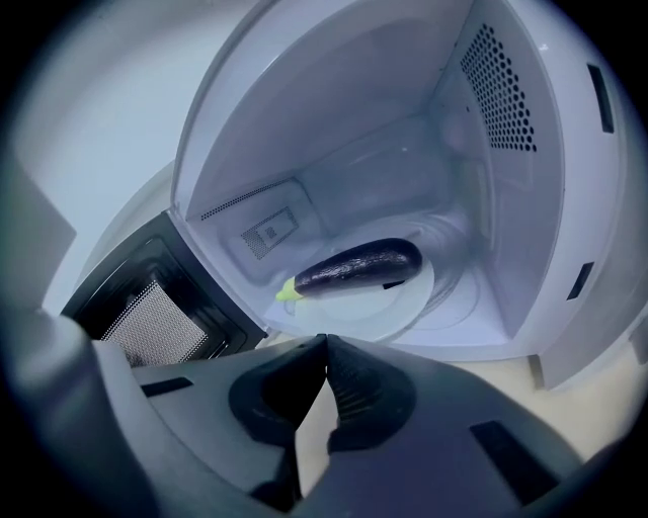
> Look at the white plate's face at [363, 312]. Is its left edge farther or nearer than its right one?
Farther.
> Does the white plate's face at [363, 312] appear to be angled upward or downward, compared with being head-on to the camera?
Up.
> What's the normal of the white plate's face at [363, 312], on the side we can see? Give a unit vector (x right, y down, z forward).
(-0.49, -0.73, -0.48)
